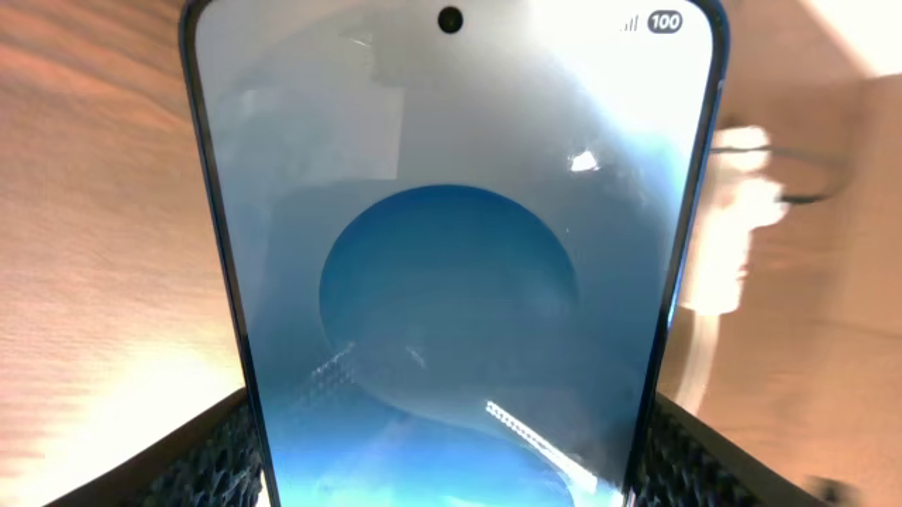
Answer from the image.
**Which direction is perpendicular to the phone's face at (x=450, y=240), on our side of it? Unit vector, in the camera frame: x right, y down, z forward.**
(-0.03, 0.35, -0.94)

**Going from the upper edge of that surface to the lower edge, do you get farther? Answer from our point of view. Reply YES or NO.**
YES

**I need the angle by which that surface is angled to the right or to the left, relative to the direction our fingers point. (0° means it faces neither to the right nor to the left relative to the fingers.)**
1 degree left.

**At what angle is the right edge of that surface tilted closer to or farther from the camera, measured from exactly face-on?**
2 degrees closer.

